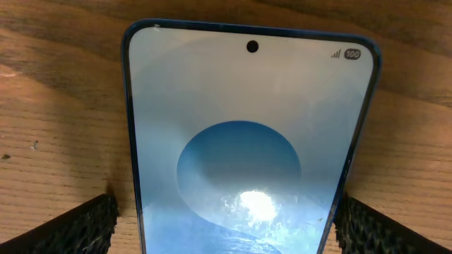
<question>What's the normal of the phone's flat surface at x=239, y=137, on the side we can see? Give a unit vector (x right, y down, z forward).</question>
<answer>x=-0.01, y=0.35, z=-0.94</answer>
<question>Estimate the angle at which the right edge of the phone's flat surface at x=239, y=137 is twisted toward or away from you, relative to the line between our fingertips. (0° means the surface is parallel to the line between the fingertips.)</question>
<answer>0 degrees</answer>
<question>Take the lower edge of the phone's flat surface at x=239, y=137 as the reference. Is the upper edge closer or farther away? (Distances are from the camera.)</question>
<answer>closer</answer>
